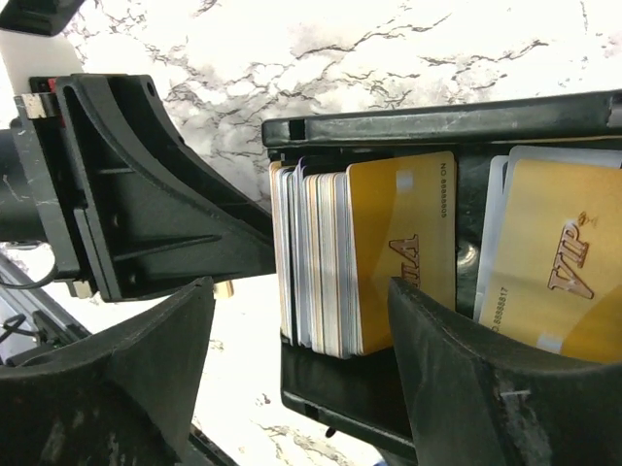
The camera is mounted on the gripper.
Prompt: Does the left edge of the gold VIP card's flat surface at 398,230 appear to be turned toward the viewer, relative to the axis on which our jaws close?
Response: yes

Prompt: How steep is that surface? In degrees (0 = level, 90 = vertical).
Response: 60 degrees

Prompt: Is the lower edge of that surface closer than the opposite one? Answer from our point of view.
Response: no

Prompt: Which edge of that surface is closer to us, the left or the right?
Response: the left edge

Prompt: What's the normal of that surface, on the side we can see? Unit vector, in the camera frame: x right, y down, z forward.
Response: [0.40, 0.18, -0.90]

